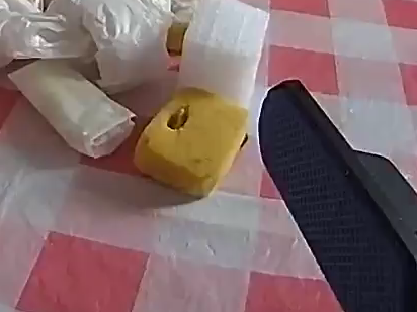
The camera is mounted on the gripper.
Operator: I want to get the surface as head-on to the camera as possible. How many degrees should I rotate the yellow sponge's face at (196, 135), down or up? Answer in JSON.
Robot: {"turn": "down", "degrees": 41}
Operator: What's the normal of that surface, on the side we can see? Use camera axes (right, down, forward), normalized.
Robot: [0.20, -0.62, -0.76]
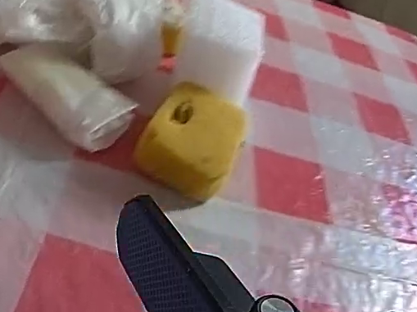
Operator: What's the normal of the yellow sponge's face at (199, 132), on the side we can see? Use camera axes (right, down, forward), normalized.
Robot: [0.37, -0.65, -0.66]
